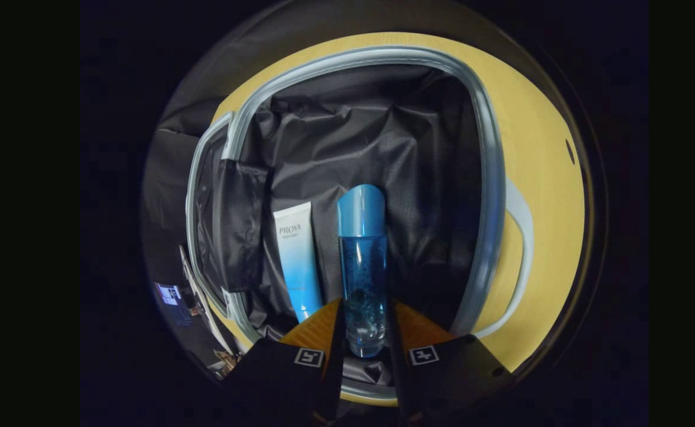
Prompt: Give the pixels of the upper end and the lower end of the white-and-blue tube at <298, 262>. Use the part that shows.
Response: <292, 201> and <311, 321>

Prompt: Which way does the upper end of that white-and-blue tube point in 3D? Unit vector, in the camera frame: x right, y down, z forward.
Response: [-0.14, -0.95, 0.27]

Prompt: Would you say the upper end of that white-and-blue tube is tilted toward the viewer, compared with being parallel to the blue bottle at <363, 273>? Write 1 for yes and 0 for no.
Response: 0

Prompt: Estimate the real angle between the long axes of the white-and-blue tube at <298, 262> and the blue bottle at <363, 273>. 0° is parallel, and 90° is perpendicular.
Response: 11°

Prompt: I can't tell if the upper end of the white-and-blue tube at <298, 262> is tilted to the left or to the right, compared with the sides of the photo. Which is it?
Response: Left

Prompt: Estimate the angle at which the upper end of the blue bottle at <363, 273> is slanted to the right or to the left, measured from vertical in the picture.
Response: Left by 4°

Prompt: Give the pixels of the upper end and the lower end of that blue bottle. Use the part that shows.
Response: <357, 184> and <370, 359>

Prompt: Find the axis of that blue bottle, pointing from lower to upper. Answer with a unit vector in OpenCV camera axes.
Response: [-0.05, -0.99, 0.10]

